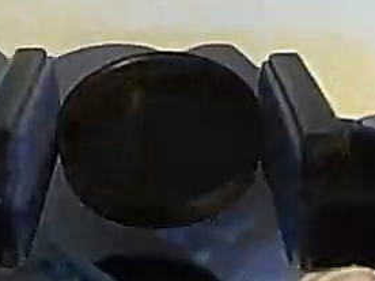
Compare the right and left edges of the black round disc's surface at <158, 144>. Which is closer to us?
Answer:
Right
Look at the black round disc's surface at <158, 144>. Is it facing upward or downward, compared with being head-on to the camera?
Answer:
Up
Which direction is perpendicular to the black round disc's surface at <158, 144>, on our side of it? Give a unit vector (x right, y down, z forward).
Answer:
[-0.13, -0.53, -0.84]
